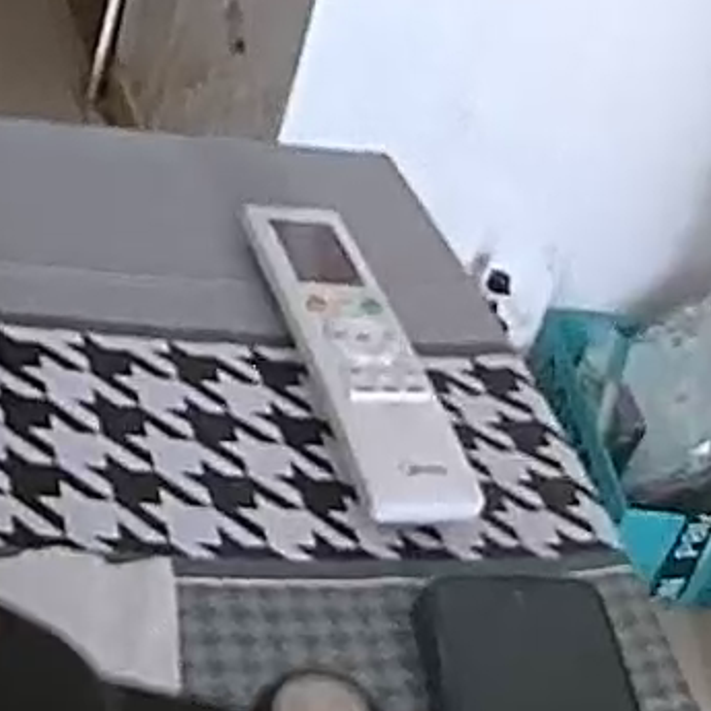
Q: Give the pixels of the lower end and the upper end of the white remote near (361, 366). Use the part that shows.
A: (439, 547) and (273, 189)
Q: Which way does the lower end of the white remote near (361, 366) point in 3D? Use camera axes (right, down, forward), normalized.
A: [0.33, 0.62, -0.71]
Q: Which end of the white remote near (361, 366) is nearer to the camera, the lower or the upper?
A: the lower end
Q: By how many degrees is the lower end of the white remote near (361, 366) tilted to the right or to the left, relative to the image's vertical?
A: to the right by 25 deg
